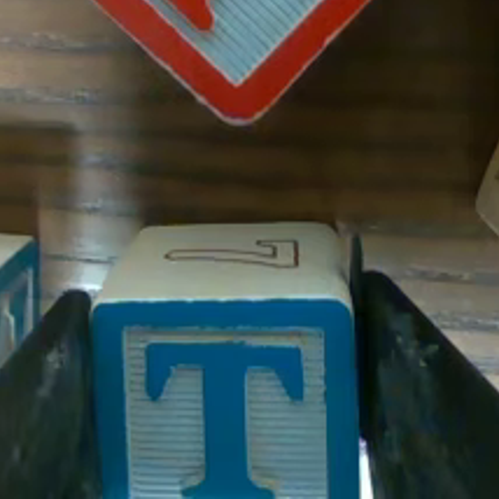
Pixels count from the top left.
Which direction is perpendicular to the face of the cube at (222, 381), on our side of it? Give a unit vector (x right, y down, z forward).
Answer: x=-0.04, y=0.25, z=-0.97
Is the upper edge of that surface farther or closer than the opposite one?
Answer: Closer.
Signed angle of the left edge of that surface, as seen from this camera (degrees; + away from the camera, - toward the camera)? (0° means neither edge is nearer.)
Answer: 4
